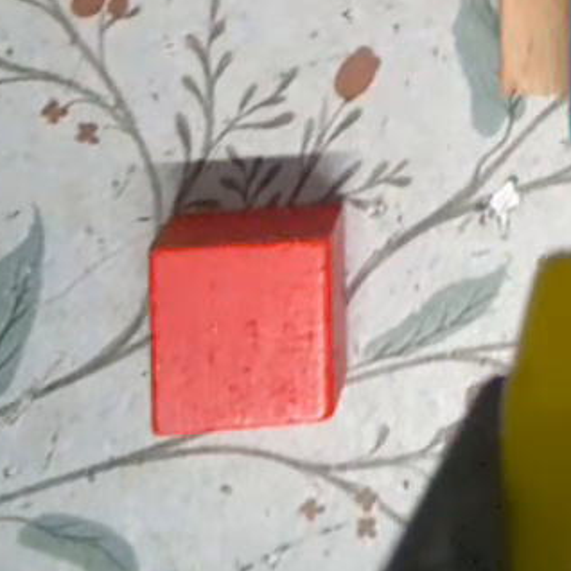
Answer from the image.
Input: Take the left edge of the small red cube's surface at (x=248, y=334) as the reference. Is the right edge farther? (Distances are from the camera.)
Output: No
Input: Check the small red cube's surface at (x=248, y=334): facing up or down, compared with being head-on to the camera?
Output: Down
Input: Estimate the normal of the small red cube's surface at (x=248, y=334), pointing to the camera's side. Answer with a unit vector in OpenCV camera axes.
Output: [-0.15, 0.39, -0.91]
